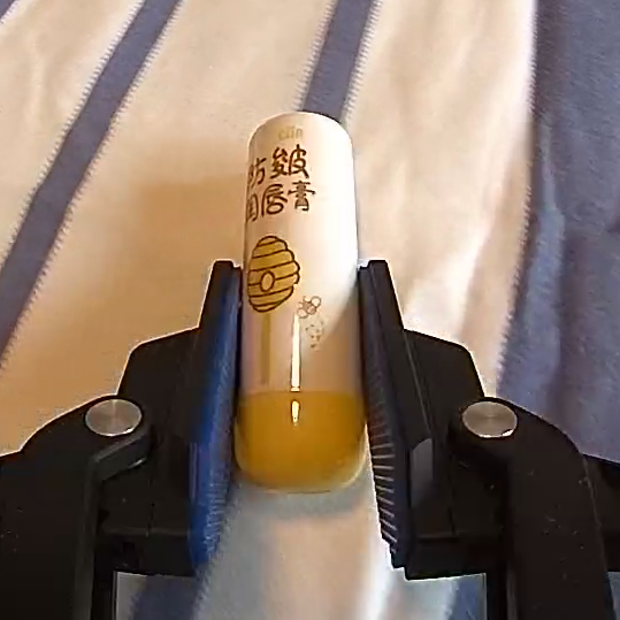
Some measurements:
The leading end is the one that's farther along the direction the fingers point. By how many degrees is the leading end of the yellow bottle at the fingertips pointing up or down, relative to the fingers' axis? 40° up
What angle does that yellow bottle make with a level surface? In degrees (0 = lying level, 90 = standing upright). 3°
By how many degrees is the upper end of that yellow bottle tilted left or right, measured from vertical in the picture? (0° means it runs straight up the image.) 0°
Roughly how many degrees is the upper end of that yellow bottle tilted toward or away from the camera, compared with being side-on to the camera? 21° away
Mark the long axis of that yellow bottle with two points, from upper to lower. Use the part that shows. <299, 113> and <298, 490>
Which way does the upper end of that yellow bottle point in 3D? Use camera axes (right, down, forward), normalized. x=0.00, y=-0.94, z=0.33
